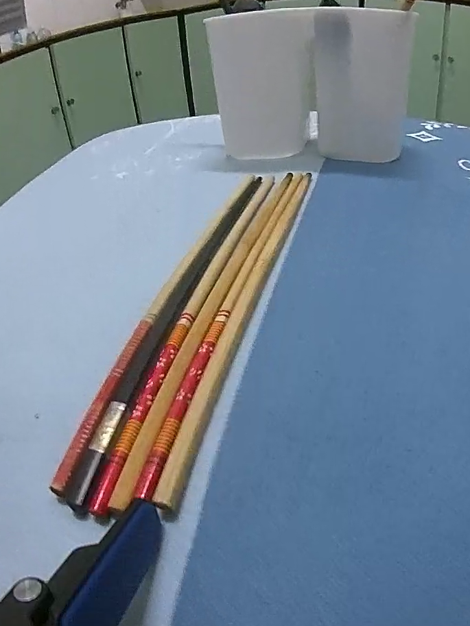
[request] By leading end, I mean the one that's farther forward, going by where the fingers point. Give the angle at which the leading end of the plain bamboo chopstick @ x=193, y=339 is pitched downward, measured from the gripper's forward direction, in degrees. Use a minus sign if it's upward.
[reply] -35
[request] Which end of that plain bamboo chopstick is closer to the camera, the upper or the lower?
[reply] Lower.
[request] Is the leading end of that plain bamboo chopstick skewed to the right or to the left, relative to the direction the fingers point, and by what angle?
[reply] 11 degrees right.
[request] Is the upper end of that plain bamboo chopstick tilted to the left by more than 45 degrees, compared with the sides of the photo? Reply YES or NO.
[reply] NO
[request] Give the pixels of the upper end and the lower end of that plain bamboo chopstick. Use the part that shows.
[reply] x=290, y=174 and x=115, y=513
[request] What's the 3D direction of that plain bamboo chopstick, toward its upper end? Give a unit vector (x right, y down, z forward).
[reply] (0.30, -0.64, 0.70)
